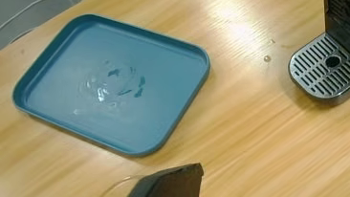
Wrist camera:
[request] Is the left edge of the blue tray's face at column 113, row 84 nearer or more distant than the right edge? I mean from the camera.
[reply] More distant
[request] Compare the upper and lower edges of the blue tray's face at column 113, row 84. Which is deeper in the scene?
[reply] Upper
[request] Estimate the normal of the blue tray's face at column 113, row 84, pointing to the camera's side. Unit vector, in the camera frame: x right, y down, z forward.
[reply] [-0.41, -0.55, -0.73]
